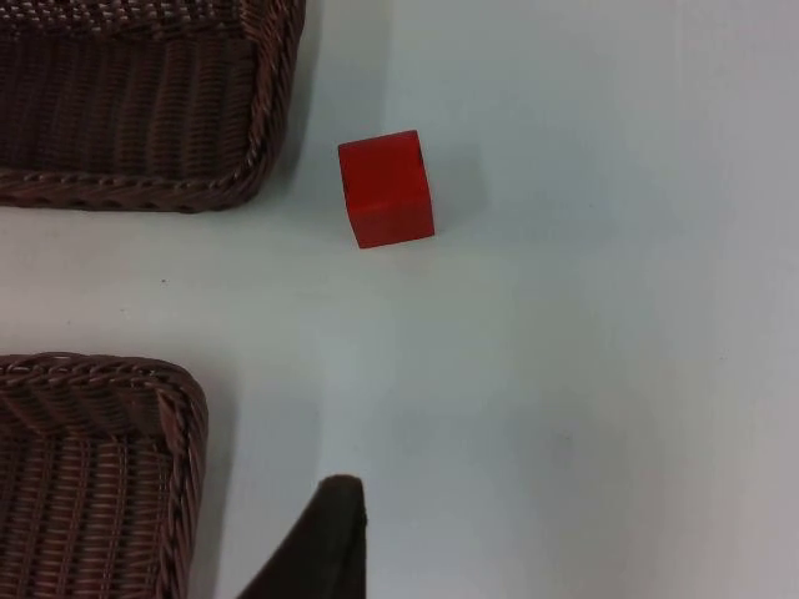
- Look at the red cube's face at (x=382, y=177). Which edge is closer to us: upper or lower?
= lower
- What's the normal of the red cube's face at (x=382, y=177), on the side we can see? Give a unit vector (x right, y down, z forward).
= [-0.10, -0.37, -0.92]
